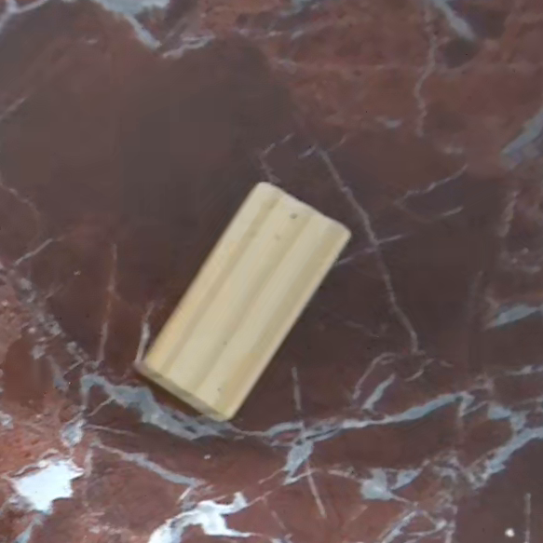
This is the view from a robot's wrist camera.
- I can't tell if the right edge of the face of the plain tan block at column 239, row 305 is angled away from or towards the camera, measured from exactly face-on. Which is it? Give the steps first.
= Normal (right, down, forward): (0.30, -0.25, -0.92)
Result: away
